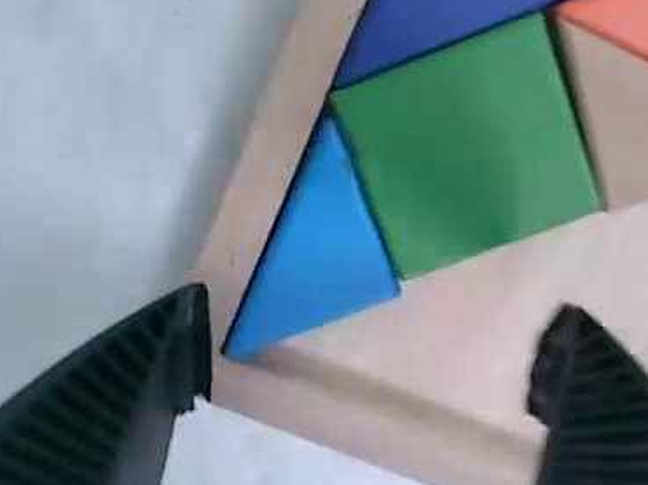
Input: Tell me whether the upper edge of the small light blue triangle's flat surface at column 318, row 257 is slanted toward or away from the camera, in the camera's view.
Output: Toward.
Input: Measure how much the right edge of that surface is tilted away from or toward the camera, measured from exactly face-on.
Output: Toward by 2 degrees.
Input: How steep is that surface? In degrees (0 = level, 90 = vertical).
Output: 4 degrees.
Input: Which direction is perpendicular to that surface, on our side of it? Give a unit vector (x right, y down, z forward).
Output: [-0.02, 0.33, -0.94]
